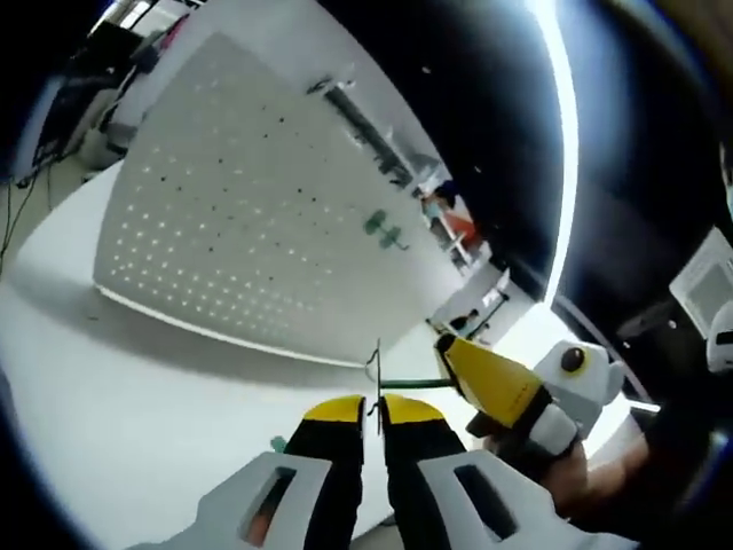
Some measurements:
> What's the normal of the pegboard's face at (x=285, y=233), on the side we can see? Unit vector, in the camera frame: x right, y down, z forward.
[0.45, 0.60, -0.66]
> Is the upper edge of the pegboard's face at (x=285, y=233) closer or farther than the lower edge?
closer
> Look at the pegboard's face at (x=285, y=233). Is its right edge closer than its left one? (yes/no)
no
